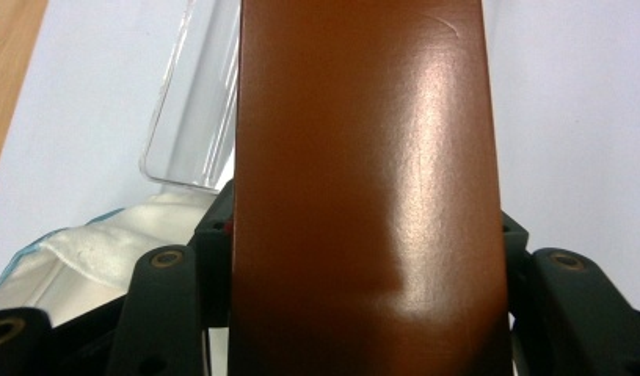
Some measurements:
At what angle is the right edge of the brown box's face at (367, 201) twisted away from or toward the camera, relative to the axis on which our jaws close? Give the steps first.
Normal (right, down, forward): x=0.02, y=-0.12, z=-0.99
Line between the fingertips: x=1.00, y=0.00, z=0.02
Result: 0 degrees
